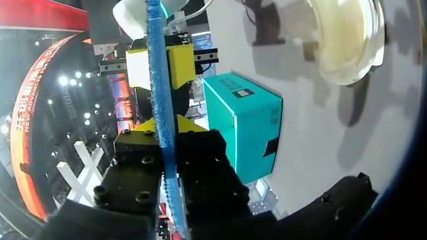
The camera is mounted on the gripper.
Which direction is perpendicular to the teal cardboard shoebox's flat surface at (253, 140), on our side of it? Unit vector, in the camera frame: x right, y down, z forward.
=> x=0.28, y=0.44, z=-0.85
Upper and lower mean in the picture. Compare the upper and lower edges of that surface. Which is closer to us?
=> the upper edge
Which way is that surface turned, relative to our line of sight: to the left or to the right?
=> to the right
